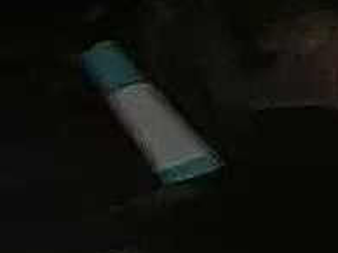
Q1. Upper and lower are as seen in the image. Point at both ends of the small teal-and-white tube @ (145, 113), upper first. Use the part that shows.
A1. (93, 43) and (198, 181)

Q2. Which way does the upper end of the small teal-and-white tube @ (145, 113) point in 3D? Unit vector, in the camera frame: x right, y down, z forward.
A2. (-0.51, -0.74, 0.44)

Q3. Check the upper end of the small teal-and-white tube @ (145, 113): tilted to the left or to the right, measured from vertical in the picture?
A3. Left.

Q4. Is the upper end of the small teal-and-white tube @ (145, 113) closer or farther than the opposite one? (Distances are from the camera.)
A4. Farther.

